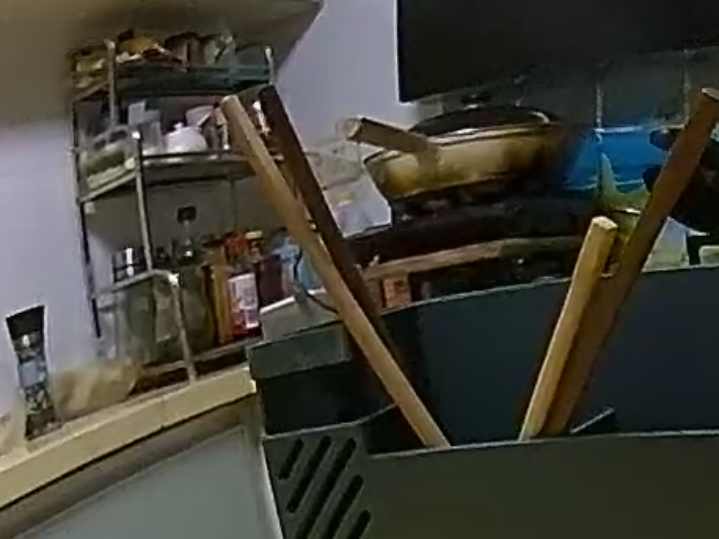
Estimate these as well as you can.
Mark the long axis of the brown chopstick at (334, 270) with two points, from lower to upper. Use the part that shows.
(435, 454) and (242, 89)
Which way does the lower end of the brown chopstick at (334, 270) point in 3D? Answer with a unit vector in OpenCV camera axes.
x=0.49, y=0.86, z=-0.14
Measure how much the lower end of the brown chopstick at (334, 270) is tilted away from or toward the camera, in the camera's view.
9 degrees toward.
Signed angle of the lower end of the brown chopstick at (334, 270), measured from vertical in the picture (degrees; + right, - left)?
28
